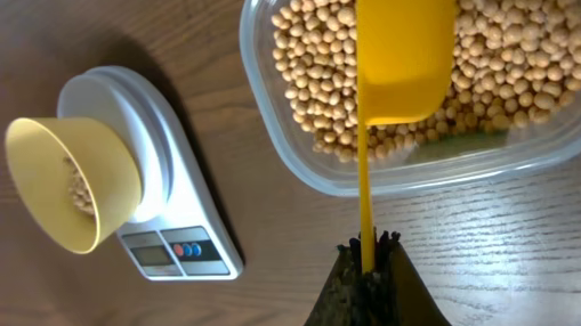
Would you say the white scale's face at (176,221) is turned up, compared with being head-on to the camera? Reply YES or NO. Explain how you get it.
Normal (right, down, forward): x=-0.53, y=0.44, z=-0.73
Result: NO
